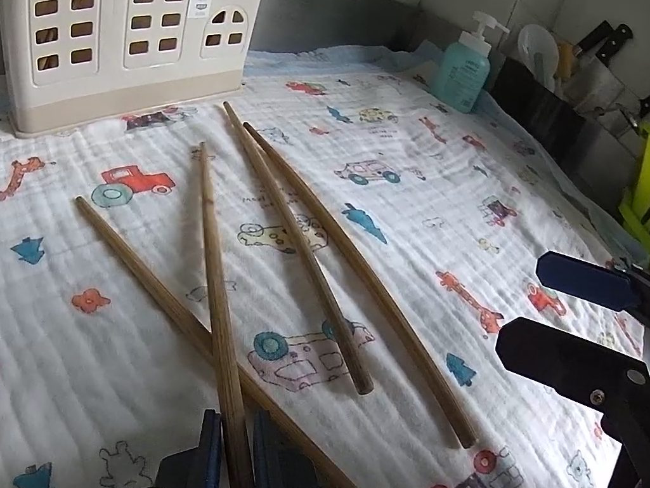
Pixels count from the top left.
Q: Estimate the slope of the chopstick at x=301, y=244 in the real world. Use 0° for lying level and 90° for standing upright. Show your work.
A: Ends: upper x=224, y=102; lower x=368, y=393
Axis, lower to upper (right, down, forward): [-0.38, -0.71, 0.59]
Up: [0.32, -0.71, -0.63]
Result: 0°.
